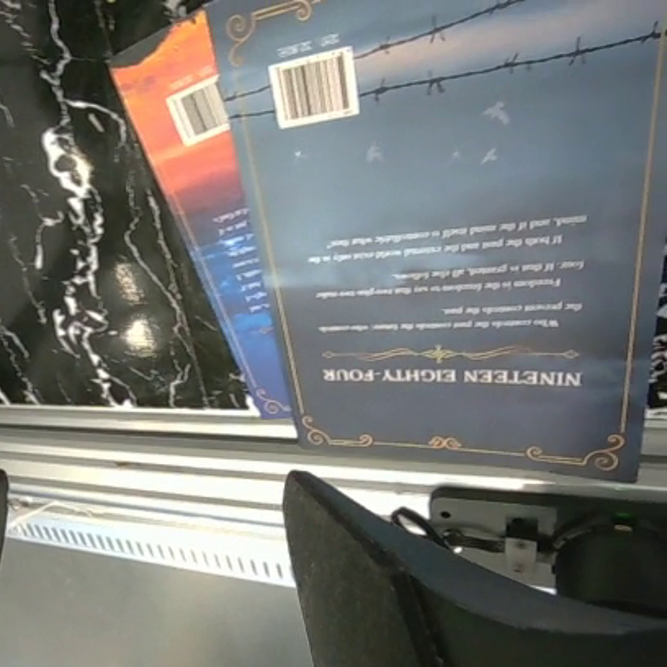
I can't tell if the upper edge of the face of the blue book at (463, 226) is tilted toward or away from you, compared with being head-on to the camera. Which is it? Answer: Toward.
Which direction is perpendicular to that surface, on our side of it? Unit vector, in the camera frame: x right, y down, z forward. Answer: (-0.23, 0.48, -0.85)
